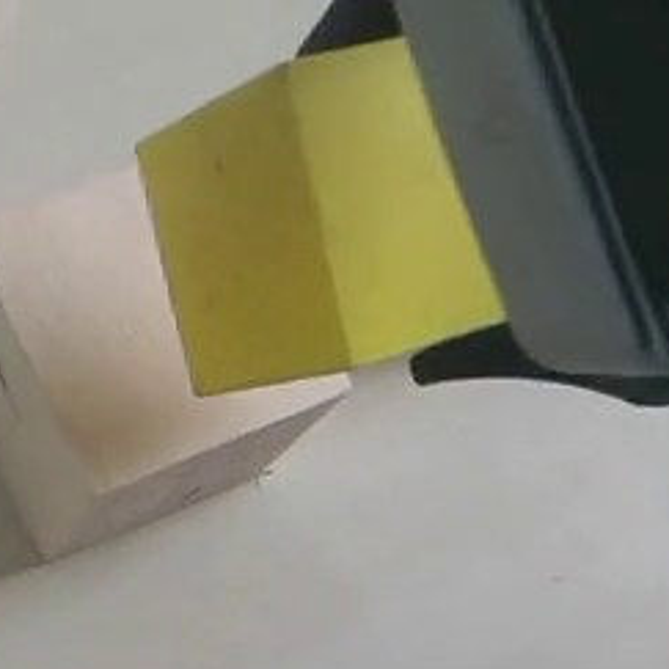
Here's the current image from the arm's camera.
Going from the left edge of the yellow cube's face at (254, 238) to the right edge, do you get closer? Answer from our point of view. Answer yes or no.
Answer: Yes.
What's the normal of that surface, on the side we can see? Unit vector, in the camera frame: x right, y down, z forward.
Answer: x=-0.72, y=0.32, z=-0.62
